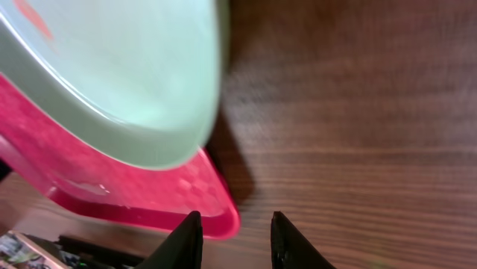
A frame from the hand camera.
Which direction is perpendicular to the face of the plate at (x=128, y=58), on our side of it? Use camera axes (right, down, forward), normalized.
[-0.34, 0.59, -0.73]
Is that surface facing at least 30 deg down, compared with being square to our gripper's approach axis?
No.
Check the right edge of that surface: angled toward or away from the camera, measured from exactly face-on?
Toward the camera.
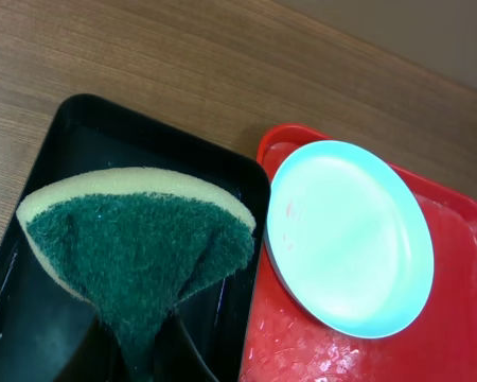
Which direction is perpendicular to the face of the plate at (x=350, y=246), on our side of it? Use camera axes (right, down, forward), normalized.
[0.48, -0.28, -0.83]
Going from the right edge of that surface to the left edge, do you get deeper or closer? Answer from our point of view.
Closer.
